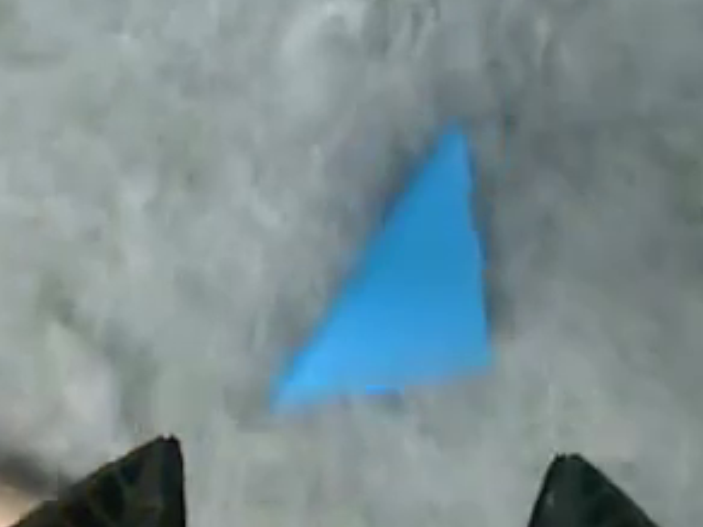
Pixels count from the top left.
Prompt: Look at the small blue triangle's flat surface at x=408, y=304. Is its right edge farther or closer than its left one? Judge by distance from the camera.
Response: Farther.

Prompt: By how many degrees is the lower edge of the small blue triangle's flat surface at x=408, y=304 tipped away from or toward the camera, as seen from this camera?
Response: Away from the camera by 16°.

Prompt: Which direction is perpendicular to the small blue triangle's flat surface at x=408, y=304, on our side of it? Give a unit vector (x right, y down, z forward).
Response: (0.10, 0.23, -0.97)

